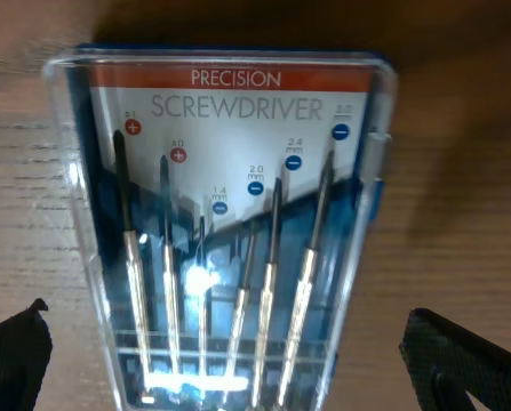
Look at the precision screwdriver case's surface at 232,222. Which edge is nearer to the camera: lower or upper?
upper
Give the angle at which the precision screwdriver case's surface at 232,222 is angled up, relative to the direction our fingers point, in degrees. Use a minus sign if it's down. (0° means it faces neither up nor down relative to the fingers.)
-2
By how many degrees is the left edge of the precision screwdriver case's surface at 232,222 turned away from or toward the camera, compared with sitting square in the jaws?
away by 3 deg
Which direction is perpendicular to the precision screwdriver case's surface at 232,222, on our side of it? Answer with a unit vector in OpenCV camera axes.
[0.02, 0.45, -0.89]
